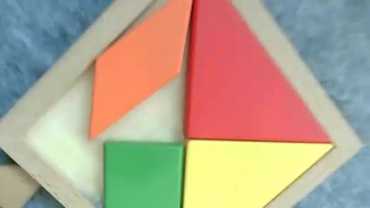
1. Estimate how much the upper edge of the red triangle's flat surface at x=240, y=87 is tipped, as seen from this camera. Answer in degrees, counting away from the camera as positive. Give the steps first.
Normal (right, down, forward): x=0.14, y=0.05, z=-0.99
Result: -1
